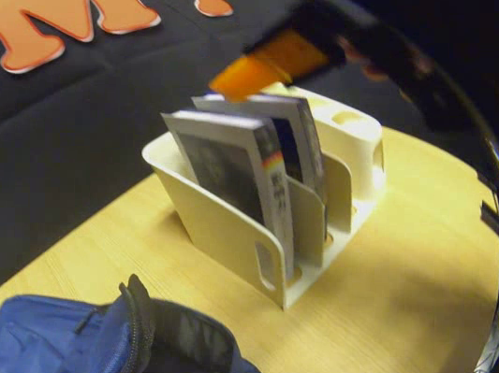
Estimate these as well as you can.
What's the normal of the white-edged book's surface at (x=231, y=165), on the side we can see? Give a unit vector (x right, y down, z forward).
x=-0.73, y=0.45, z=-0.52

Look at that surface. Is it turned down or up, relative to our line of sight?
down

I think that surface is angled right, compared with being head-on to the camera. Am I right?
no

